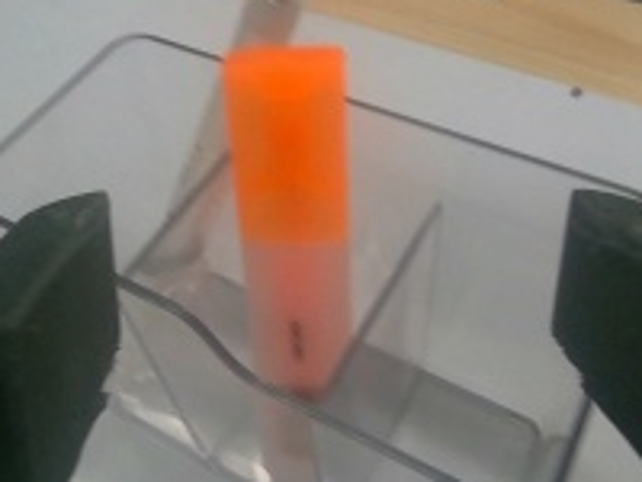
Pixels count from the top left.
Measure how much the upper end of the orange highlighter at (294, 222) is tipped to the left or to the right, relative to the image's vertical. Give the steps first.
Ends: upper (279, 45); lower (310, 397)
Result: to the left by 5°
